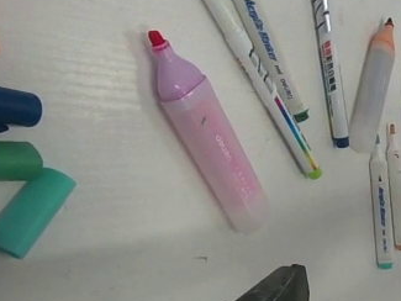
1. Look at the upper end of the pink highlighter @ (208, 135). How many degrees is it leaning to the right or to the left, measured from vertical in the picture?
Left by 28 deg
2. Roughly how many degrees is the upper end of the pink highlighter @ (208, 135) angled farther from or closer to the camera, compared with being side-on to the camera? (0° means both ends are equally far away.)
Closer by 23 deg
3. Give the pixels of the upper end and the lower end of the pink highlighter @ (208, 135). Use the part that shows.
(153, 30) and (257, 229)
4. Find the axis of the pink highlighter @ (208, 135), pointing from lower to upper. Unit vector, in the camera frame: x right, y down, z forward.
x=-0.42, y=-0.82, z=-0.39
